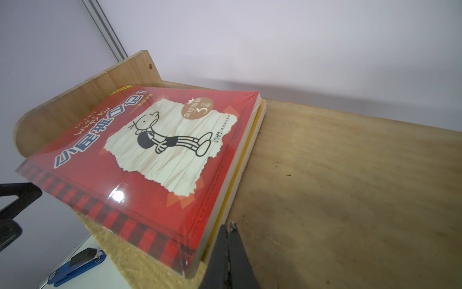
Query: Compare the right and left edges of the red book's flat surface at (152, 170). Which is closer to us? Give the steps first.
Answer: Normal (right, down, forward): (-0.17, -0.67, -0.72)
Result: the right edge
